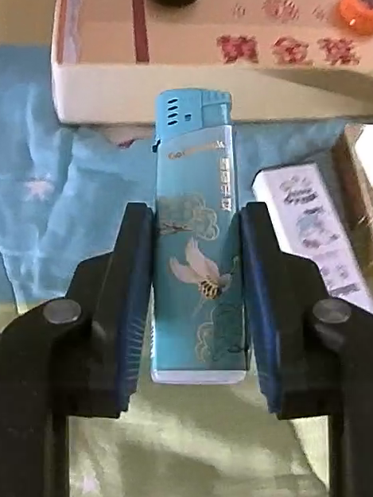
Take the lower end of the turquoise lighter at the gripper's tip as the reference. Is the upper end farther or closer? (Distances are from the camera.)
Farther
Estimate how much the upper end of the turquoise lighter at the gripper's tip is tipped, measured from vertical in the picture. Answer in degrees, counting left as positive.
1
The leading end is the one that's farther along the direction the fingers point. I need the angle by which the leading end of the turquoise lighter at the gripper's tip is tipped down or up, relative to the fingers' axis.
Up by 39°
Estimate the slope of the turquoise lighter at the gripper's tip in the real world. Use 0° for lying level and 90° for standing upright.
8°
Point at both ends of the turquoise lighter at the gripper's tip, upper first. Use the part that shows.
(194, 89) and (201, 385)
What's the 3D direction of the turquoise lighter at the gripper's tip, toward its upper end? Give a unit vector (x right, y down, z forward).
x=-0.01, y=-0.95, z=0.30
